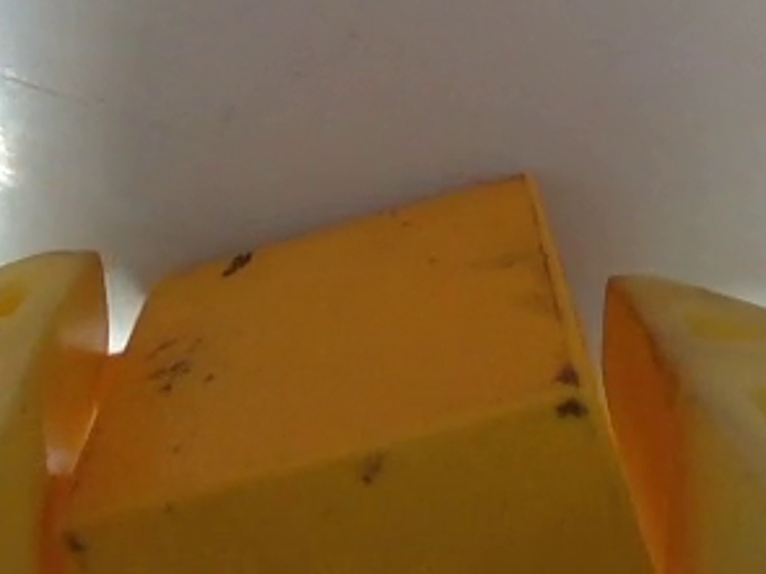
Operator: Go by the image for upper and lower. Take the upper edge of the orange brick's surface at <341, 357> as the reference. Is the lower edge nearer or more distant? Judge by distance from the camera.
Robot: Nearer
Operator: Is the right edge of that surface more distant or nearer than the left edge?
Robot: Nearer
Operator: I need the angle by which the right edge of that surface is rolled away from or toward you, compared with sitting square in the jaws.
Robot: 18° toward
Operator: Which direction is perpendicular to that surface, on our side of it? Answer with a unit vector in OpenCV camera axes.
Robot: [-0.30, -0.81, -0.50]
